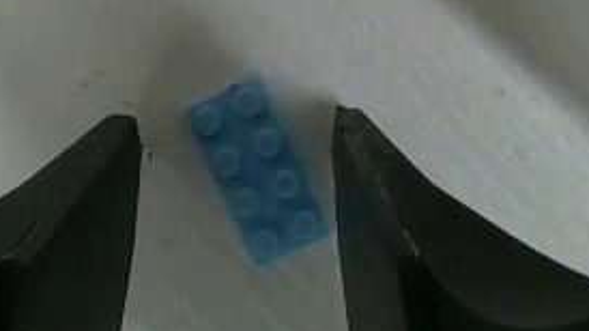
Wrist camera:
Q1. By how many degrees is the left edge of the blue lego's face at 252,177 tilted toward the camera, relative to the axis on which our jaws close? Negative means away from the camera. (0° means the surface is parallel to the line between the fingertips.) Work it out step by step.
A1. Normal (right, down, forward): x=0.08, y=0.16, z=-0.98
Line between the fingertips: x=1.00, y=-0.01, z=0.03
Result: 3

